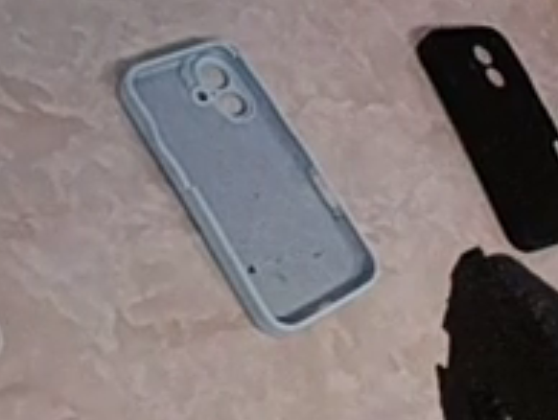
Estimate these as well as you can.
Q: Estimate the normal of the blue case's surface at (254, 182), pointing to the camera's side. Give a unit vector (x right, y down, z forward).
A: [0.48, -0.45, -0.75]
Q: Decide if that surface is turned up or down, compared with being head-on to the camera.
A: Up.
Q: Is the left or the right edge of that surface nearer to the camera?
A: The left edge.
